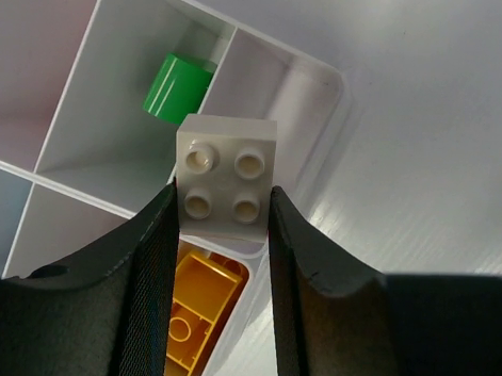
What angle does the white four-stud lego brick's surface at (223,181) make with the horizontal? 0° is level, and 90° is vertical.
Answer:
23 degrees
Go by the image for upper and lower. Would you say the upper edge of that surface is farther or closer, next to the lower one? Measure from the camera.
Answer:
Closer
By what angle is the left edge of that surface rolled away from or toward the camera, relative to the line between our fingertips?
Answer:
2 degrees away
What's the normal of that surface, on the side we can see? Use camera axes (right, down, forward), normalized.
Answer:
[-0.03, 0.41, -0.91]
